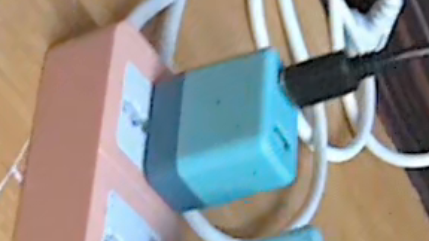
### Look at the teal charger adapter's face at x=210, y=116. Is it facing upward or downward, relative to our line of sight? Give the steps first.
Normal (right, down, forward): (-0.41, -0.57, -0.71)
Result: upward

